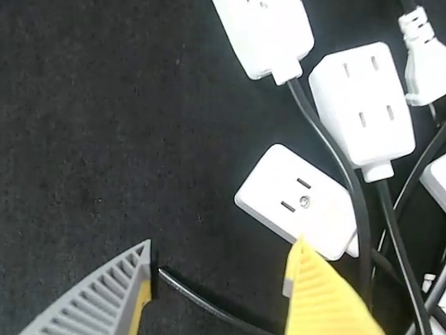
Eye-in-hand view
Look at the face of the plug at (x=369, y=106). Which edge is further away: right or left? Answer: The right edge
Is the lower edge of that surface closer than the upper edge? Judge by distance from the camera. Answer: Yes
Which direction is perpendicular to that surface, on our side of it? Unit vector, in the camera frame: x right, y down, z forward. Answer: x=0.09, y=-0.11, z=-0.99
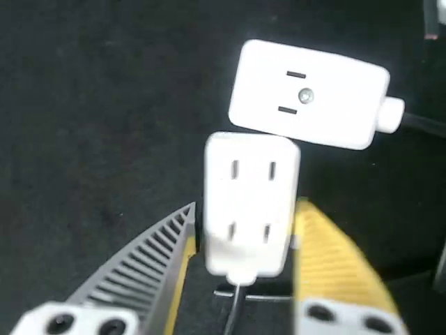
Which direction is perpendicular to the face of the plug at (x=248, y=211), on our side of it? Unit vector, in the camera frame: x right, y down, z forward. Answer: x=-0.04, y=0.23, z=-0.97
